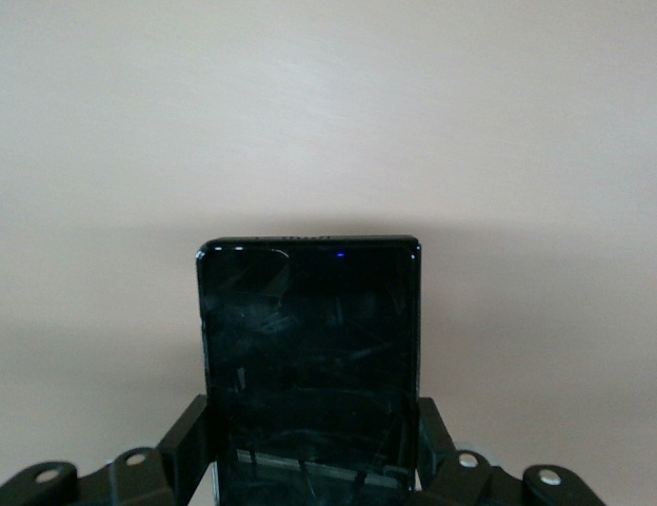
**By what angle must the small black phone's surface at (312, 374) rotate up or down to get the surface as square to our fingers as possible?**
turn it 3° up

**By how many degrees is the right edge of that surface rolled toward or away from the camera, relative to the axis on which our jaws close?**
3° toward

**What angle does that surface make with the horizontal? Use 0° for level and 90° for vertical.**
5°

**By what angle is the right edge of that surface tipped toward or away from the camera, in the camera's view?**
7° toward

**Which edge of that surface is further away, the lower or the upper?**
lower

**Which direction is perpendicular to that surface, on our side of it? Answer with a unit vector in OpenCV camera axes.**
(-0.08, 0.13, -0.99)

